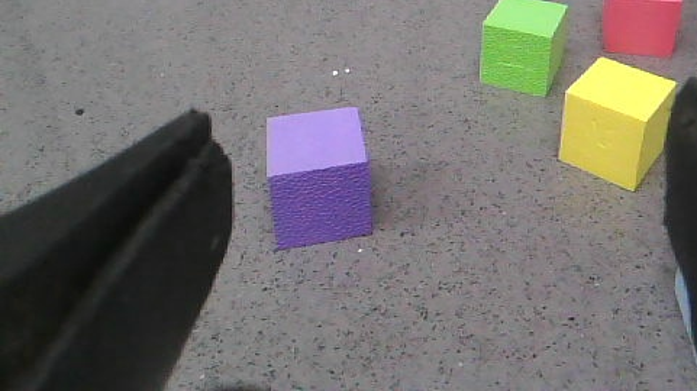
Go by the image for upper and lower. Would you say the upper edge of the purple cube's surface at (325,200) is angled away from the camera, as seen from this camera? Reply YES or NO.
NO
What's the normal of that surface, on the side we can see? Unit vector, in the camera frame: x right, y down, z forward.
x=0.12, y=0.65, z=-0.75
